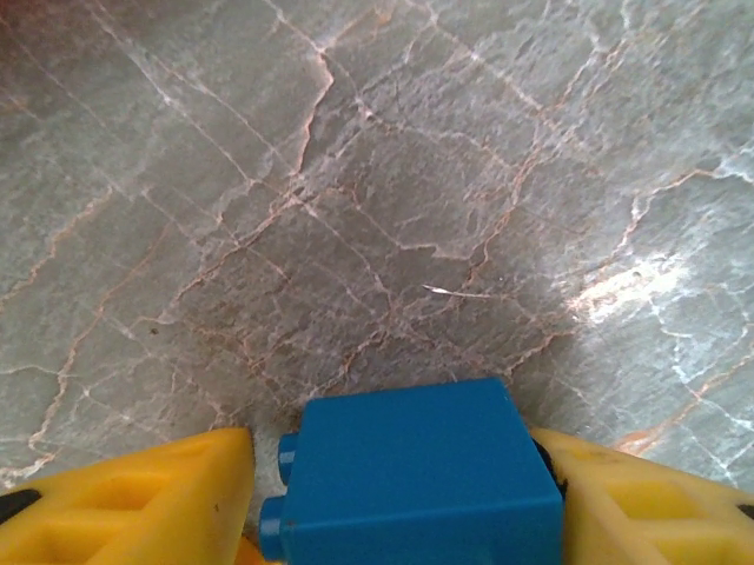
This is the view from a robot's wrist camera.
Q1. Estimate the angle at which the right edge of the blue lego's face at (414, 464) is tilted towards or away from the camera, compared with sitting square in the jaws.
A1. towards by 3°

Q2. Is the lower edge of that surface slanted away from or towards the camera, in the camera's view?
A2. towards

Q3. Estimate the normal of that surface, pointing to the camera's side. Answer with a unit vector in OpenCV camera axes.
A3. [-0.07, -0.94, -0.34]

